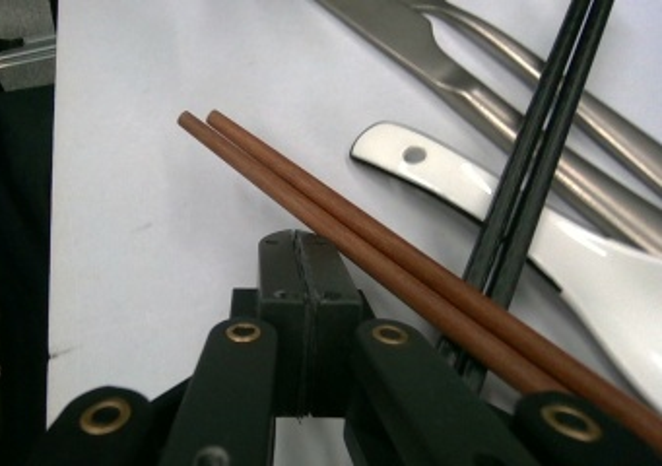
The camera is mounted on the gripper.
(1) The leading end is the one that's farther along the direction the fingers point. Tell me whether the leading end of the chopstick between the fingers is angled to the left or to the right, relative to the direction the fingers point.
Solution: Left.
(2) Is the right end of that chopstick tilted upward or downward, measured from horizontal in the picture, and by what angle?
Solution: Down by 36 deg.
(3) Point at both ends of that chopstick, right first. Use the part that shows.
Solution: x=655, y=454 and x=183, y=110
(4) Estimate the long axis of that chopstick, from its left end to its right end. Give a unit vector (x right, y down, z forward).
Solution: [0.78, 0.59, -0.18]
